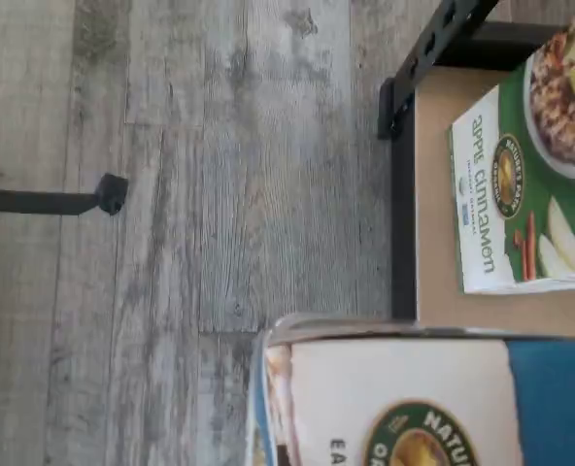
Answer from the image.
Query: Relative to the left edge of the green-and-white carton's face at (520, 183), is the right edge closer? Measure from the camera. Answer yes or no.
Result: yes
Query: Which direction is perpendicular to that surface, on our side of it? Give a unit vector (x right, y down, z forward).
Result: (-0.99, 0.02, -0.13)
